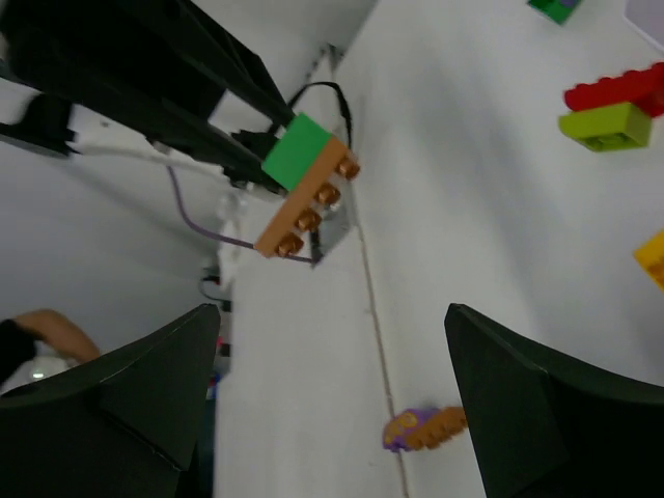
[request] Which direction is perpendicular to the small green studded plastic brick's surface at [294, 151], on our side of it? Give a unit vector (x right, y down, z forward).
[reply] (-0.21, 0.05, -0.98)
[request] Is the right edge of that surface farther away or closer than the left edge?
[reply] closer
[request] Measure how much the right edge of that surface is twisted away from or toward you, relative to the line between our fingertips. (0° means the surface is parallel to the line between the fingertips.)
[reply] toward by 12°
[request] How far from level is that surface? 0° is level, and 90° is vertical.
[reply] 51°
